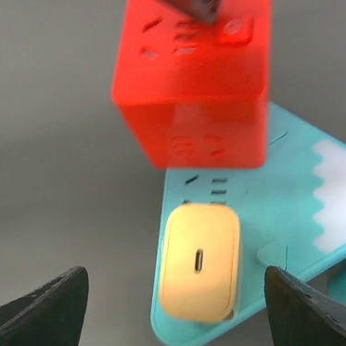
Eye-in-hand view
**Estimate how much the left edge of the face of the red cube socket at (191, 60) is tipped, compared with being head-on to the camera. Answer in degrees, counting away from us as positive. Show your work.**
Normal (right, down, forward): (-0.20, -0.38, -0.90)
Result: 11

